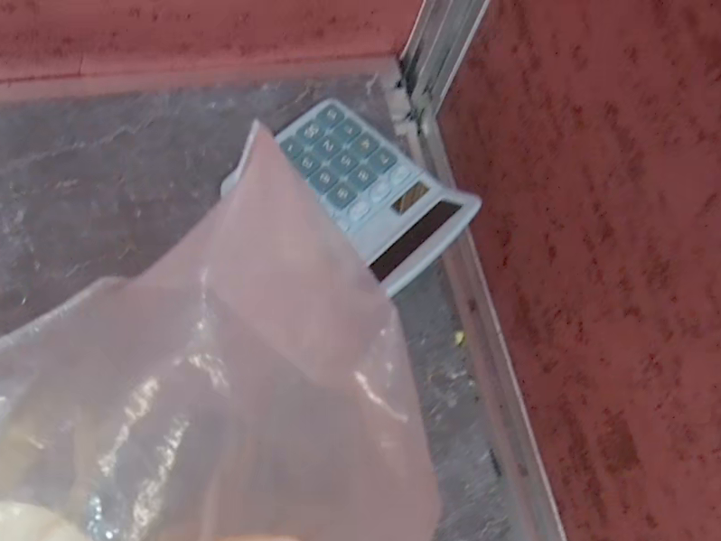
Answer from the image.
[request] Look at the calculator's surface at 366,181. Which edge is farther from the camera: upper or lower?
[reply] the upper edge
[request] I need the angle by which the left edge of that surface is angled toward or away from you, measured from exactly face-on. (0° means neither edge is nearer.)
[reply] 12° toward me
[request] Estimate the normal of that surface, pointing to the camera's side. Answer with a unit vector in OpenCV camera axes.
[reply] (0.14, -0.64, -0.75)
